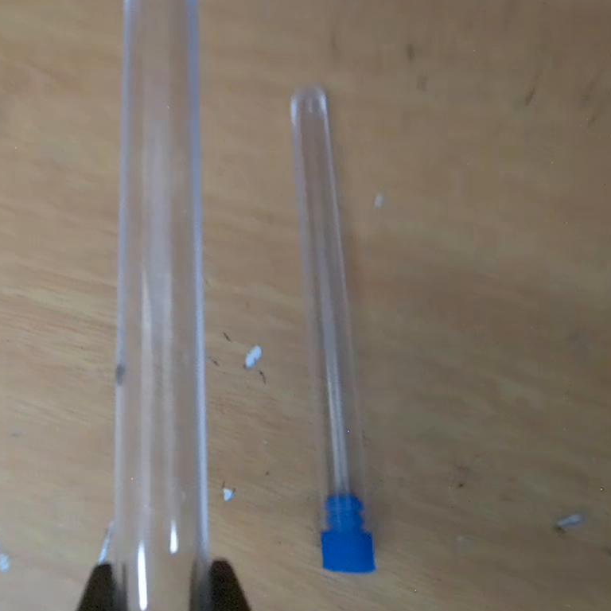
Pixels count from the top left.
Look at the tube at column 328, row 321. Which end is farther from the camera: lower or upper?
The upper end
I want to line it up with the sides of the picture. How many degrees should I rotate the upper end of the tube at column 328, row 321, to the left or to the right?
Turn it to the right by 5 deg
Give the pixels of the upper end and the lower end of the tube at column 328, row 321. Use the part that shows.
column 308, row 87 and column 350, row 572
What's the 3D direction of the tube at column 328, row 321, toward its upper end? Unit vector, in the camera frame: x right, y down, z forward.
(-0.07, -0.97, 0.25)
